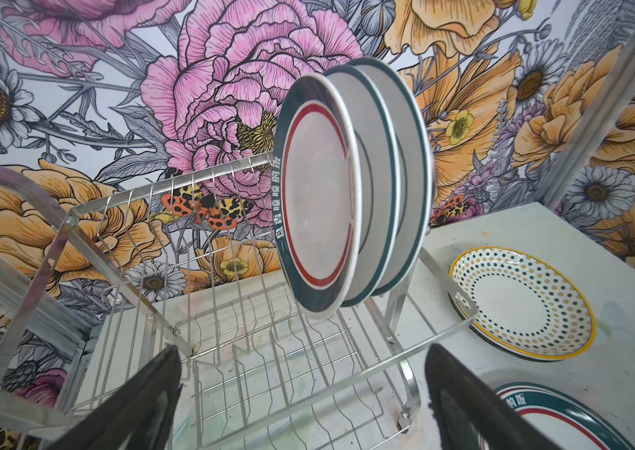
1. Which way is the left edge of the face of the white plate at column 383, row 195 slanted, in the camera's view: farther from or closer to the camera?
farther
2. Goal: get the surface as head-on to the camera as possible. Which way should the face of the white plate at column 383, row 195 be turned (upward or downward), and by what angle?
turn it up by 1 degree
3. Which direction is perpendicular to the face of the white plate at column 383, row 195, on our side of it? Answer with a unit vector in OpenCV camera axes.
x=-0.84, y=0.07, z=-0.54
